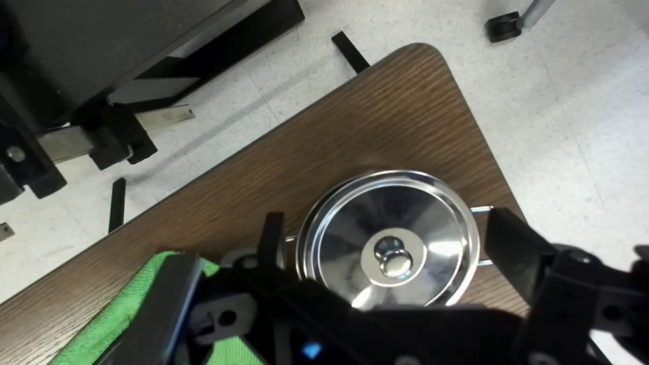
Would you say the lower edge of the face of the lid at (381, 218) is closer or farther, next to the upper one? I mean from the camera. farther
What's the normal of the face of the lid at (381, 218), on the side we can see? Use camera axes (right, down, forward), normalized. x=0.00, y=0.20, z=-0.98
